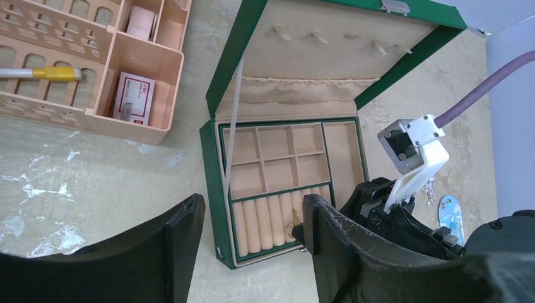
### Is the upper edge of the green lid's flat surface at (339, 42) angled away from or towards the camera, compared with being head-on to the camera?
Towards.

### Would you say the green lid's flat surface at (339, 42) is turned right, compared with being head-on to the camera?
Yep.

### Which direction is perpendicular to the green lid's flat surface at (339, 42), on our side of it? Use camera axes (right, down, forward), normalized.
[0.27, 0.92, -0.30]

